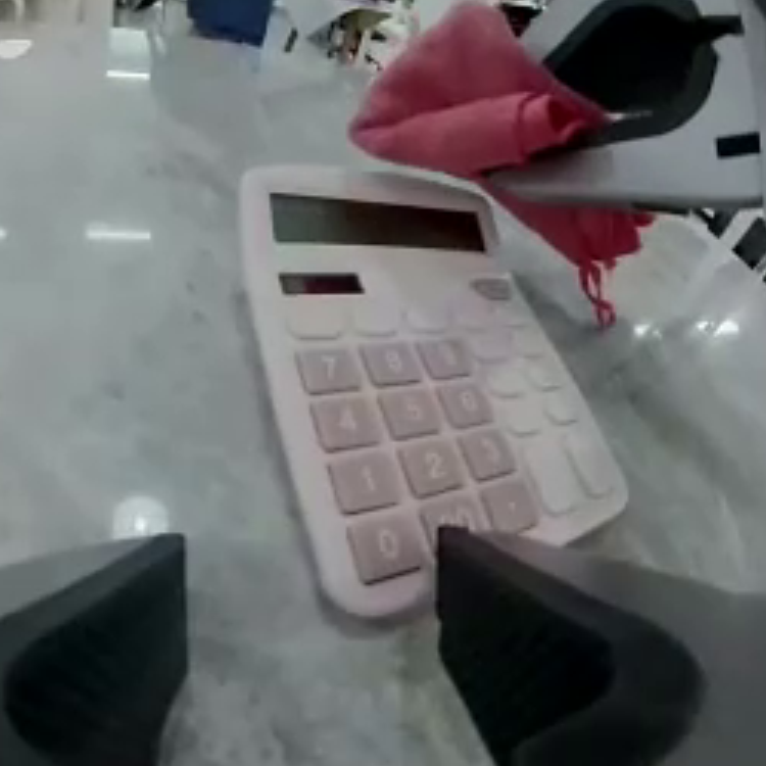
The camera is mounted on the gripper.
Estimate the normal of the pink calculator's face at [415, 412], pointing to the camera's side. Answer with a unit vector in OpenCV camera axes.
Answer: x=0.40, y=-0.49, z=-0.77
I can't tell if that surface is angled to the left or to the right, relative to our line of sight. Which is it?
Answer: Right
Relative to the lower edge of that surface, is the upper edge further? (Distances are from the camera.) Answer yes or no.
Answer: Yes
